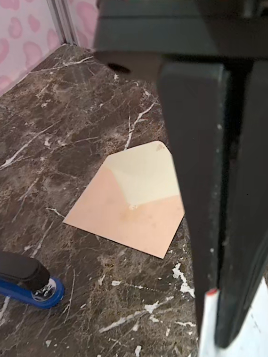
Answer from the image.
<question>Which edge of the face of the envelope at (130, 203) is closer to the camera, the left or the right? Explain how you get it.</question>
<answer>Normal (right, down, forward): [-0.15, -0.67, -0.73]
Result: right</answer>
